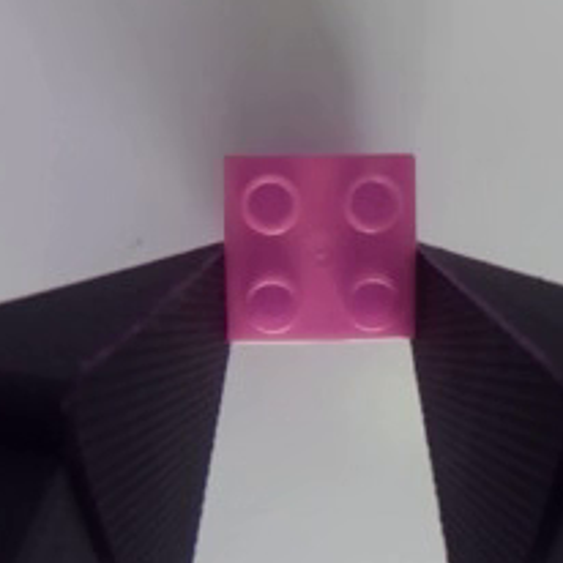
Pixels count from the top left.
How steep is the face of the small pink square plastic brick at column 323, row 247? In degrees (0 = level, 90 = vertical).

4°

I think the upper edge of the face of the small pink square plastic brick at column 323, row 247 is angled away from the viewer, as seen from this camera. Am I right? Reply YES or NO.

NO

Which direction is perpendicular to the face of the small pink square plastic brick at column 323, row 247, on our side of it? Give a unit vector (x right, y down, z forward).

(-0.06, 0.20, -0.98)

